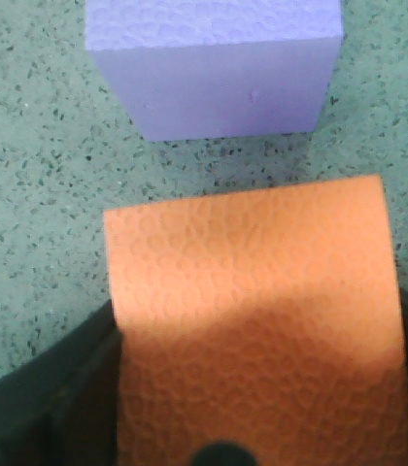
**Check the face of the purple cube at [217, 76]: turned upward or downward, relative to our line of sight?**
Downward

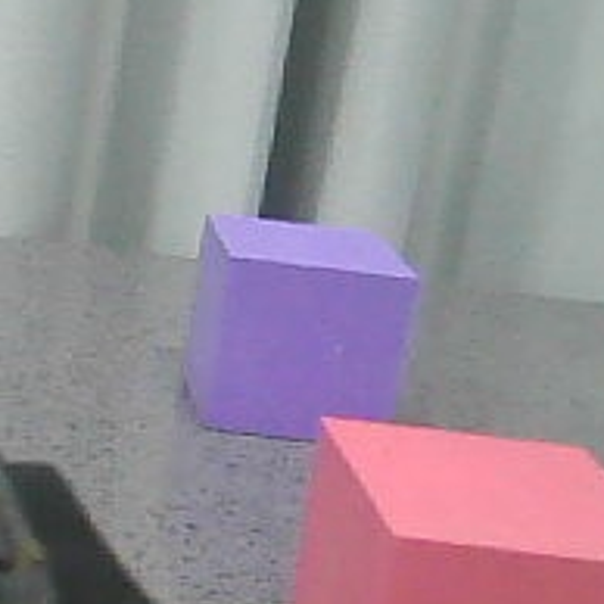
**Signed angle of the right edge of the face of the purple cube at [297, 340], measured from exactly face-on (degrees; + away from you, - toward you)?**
12

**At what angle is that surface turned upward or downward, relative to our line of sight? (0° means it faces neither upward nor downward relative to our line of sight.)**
Downward by 19°

